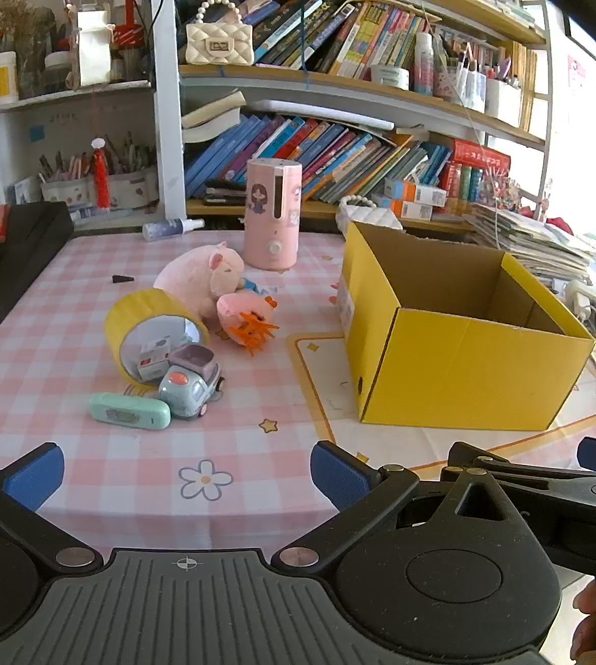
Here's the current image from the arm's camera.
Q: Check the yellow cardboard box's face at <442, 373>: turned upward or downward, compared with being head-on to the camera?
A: Down
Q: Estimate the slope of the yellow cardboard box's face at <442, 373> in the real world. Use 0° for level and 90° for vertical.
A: 90 deg
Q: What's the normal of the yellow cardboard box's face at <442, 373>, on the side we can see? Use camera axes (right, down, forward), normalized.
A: [0.02, 0.55, -0.84]
